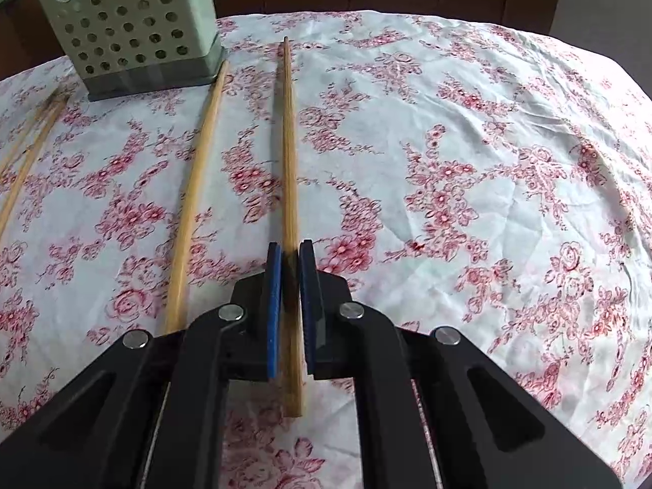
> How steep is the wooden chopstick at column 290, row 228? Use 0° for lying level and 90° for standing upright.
0 degrees.
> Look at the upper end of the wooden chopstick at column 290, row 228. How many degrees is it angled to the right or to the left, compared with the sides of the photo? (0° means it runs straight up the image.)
Left by 1 degree.
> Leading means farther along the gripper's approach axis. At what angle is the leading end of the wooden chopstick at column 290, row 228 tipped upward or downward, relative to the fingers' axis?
Up by 35 degrees.
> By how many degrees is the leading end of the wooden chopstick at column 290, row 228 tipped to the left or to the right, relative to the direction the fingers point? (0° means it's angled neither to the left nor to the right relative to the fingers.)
Left by 1 degree.
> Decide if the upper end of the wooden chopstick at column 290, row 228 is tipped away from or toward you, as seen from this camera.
Away.
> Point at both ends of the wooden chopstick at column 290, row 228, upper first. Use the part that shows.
column 287, row 36 and column 293, row 416
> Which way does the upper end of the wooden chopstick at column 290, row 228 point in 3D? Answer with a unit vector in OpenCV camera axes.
x=-0.08, y=-0.89, z=0.45
